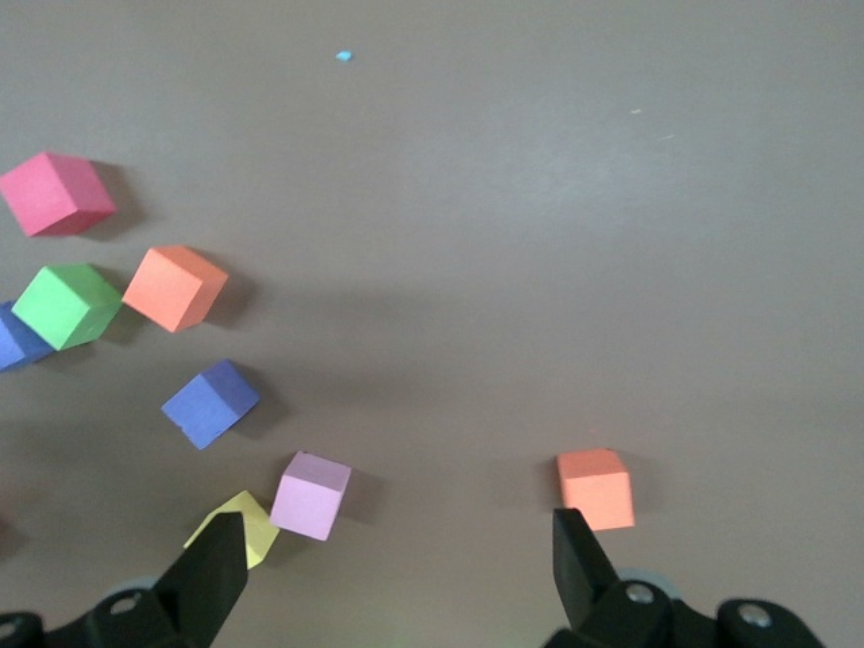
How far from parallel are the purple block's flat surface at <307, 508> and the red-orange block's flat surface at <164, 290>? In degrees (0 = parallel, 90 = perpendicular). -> 1 degree
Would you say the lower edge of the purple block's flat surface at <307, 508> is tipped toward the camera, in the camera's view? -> nope
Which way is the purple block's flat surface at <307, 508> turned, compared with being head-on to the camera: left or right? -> left
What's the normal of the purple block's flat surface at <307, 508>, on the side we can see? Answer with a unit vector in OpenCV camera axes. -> x=-0.08, y=0.19, z=-0.98
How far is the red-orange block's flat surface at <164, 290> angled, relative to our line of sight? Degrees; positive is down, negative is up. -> 10
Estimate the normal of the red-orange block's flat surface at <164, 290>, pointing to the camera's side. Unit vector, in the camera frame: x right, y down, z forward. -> x=-0.07, y=0.20, z=-0.98
